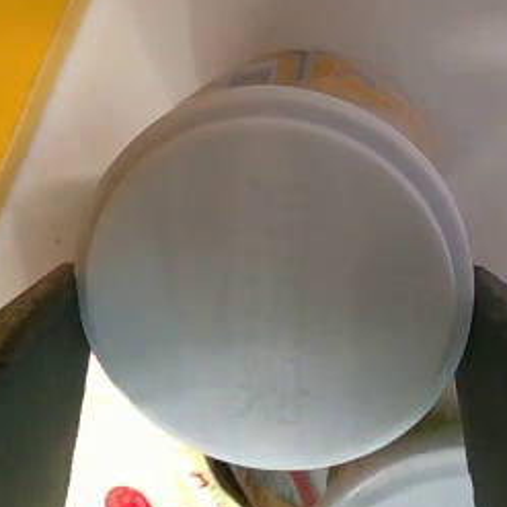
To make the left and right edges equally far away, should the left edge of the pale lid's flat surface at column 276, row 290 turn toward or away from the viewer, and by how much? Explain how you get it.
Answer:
Normal (right, down, forward): [-0.15, 0.29, -0.95]
Result: turn it 8° toward the viewer
